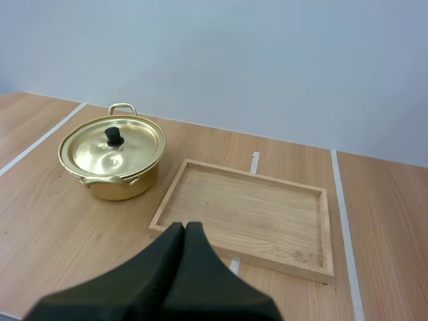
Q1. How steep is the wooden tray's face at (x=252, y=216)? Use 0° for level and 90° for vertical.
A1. 0°.

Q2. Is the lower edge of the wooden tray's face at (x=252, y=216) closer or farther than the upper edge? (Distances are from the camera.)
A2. Closer.

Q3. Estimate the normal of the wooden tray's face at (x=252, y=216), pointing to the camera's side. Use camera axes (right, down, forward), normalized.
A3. [0.05, -0.74, -0.67]

